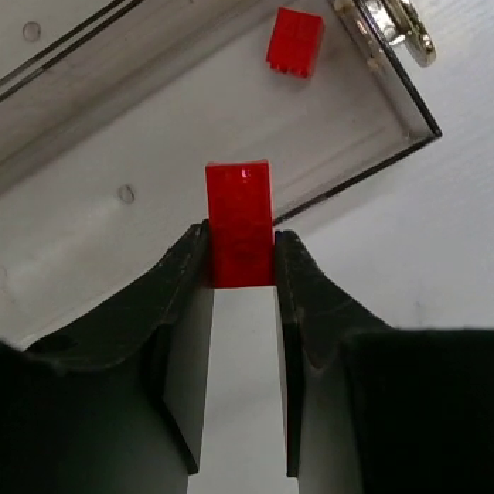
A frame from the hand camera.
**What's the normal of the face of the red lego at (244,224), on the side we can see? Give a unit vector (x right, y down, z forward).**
x=-0.05, y=0.28, z=-0.96

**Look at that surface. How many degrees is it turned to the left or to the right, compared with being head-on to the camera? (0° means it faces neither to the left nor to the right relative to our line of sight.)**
Left by 3°

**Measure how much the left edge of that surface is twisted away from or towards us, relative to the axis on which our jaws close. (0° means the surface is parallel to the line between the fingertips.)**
Away by 1°

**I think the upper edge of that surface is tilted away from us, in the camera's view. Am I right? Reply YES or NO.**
NO

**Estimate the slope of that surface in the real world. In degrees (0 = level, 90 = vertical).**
11°

